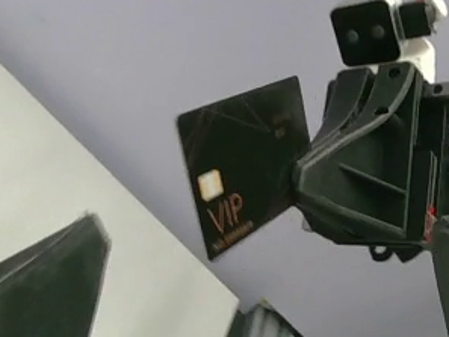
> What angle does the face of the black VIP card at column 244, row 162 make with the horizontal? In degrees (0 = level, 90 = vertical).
38 degrees
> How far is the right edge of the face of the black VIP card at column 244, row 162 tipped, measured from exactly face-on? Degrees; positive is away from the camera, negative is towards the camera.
51
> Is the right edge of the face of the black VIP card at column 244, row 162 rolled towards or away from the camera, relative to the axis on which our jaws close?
away
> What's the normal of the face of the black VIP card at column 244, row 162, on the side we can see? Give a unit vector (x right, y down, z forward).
(0.76, -0.10, -0.65)
